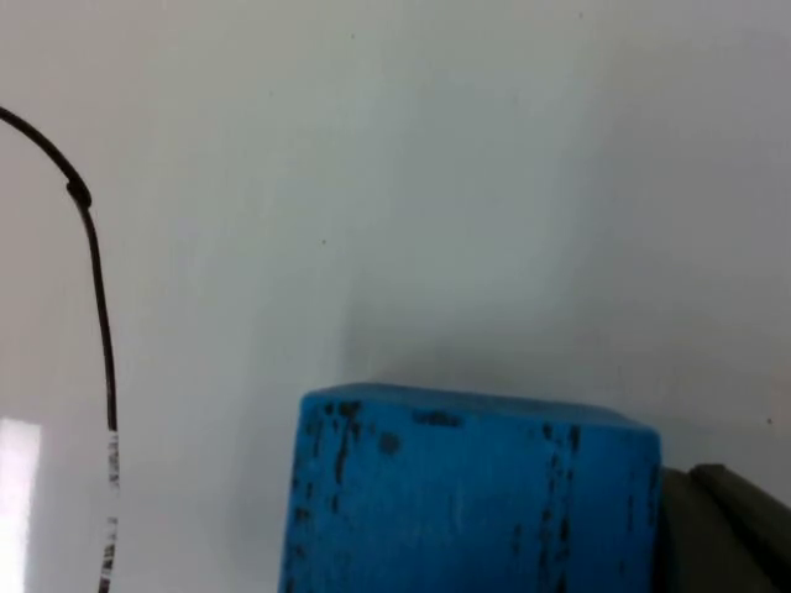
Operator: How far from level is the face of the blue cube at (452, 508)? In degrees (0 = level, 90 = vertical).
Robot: 7 deg.
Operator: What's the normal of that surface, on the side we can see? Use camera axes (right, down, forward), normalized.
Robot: [-0.16, -0.22, -0.96]
